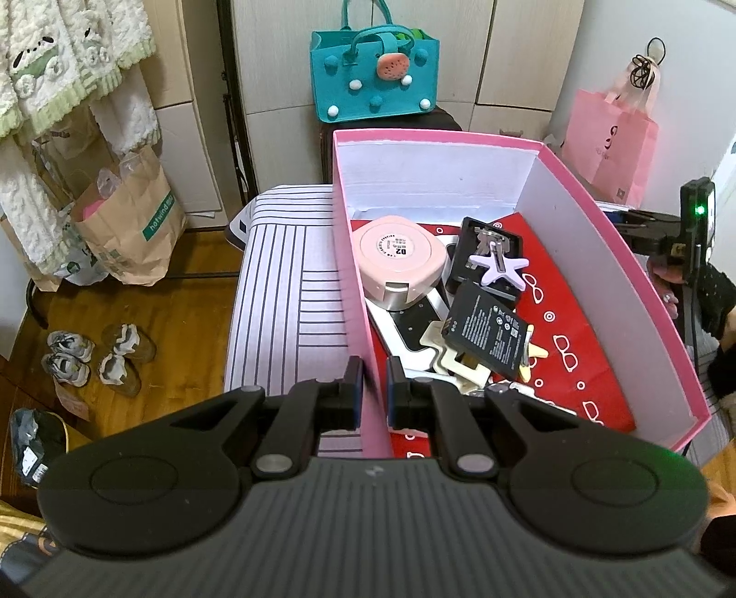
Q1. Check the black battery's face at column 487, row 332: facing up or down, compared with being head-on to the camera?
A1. Up.

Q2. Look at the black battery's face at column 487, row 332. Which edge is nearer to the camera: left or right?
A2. The left edge.

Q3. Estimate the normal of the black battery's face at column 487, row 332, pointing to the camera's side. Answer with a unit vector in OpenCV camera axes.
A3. x=0.38, y=-0.39, z=-0.84

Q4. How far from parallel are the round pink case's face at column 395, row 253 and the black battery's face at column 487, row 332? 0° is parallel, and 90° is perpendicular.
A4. 23 deg.

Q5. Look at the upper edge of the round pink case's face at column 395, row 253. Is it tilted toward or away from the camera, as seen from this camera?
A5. Away.

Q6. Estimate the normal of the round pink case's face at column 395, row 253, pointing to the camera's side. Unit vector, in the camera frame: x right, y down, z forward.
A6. x=0.05, y=-0.60, z=-0.79

